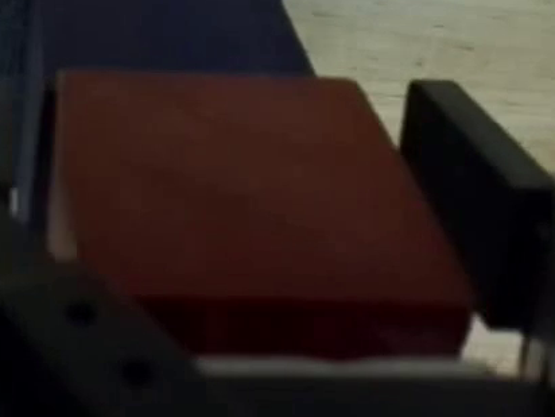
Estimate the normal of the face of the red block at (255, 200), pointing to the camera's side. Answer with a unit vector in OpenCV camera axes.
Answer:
x=0.18, y=-0.74, z=-0.65
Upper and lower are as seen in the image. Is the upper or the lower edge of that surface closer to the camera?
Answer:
the lower edge
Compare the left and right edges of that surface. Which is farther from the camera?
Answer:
the right edge
